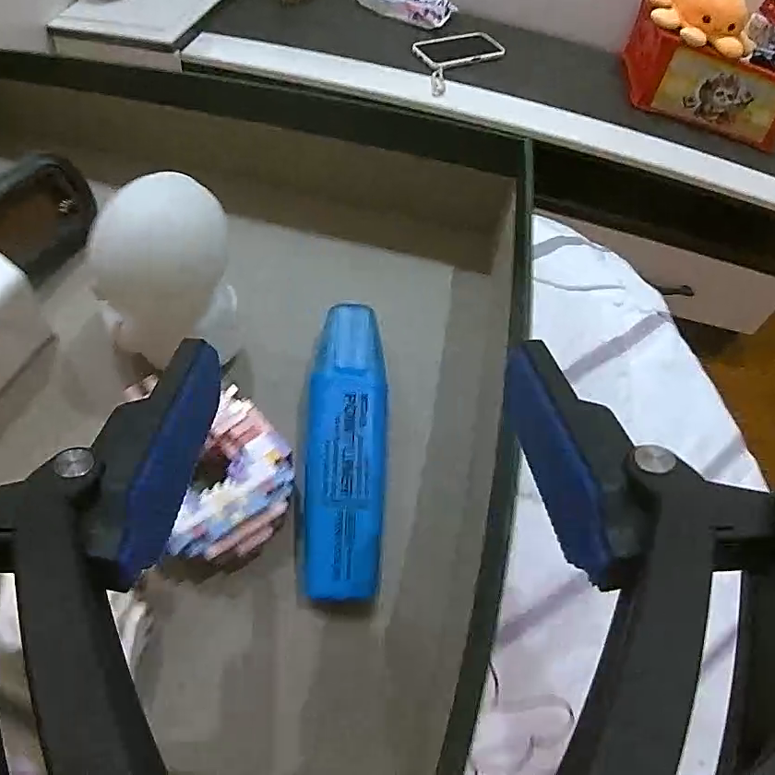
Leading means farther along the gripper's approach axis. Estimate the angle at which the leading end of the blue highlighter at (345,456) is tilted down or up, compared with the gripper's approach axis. 34° up
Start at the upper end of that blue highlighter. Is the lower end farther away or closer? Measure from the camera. closer
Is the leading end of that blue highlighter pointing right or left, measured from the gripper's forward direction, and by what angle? 4° right
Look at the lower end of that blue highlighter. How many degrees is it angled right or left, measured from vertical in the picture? 5° left
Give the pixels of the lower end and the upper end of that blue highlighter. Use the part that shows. (333,606) and (357,303)
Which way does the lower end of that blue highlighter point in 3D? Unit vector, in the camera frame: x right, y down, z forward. (-0.04, 0.92, -0.39)
